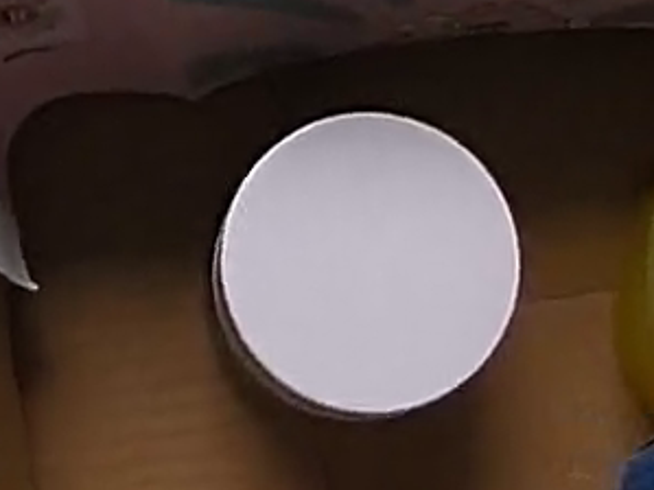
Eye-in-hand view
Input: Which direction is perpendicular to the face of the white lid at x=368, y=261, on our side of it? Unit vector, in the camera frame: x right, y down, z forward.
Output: (0.11, -0.19, -0.98)
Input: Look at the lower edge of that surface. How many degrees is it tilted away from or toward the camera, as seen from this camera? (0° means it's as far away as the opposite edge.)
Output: Toward by 11 degrees.
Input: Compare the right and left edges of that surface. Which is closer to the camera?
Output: Left.
